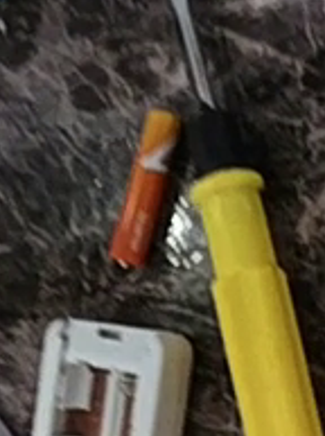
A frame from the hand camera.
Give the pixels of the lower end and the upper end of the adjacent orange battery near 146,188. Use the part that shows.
128,266 and 165,111
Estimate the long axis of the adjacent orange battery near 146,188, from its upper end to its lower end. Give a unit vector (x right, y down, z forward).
[-0.23, 0.97, -0.06]
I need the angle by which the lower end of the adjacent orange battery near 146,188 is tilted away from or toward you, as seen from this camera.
Toward by 5 degrees
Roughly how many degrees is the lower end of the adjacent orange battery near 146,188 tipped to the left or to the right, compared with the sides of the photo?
Left by 14 degrees
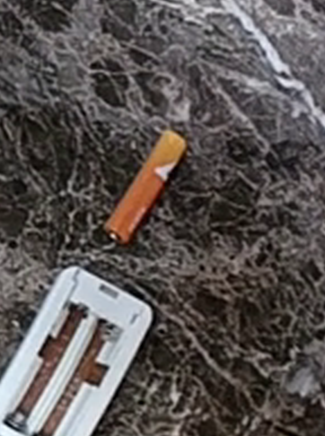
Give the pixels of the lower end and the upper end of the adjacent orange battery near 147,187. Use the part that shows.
113,239 and 179,134
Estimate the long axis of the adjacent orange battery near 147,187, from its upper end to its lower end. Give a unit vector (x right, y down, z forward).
[-0.53, 0.80, -0.26]
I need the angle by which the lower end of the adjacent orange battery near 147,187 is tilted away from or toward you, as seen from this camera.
Toward by 17 degrees
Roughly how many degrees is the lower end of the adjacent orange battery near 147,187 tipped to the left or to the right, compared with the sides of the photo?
Left by 32 degrees
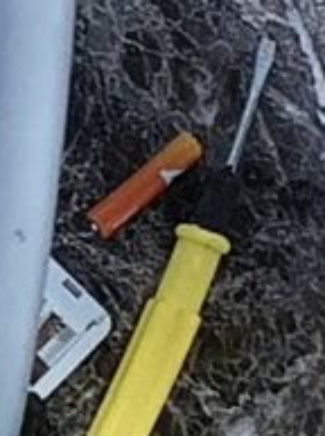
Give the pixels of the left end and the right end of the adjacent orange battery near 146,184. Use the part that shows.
96,228 and 195,140
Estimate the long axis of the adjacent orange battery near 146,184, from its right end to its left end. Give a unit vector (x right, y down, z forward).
[-0.74, 0.64, -0.22]
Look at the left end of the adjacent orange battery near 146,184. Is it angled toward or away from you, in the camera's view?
Toward
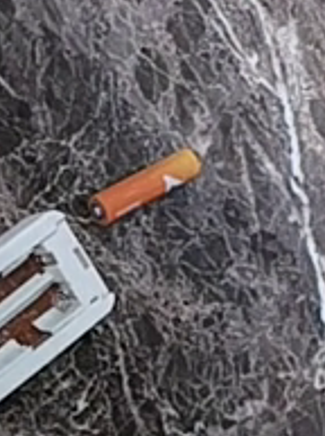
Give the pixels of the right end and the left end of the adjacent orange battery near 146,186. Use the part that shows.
199,160 and 93,213
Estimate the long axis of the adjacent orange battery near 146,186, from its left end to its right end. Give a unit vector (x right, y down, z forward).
[0.74, -0.39, 0.55]
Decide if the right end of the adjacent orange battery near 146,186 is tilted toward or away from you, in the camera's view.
Away
